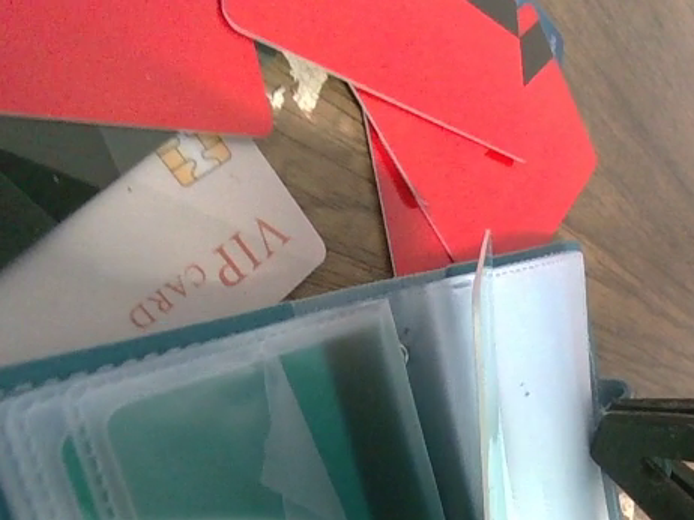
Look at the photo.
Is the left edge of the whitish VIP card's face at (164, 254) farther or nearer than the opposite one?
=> Nearer
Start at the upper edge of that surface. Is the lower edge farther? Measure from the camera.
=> No
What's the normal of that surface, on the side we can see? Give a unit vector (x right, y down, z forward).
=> x=0.62, y=-0.18, z=-0.77
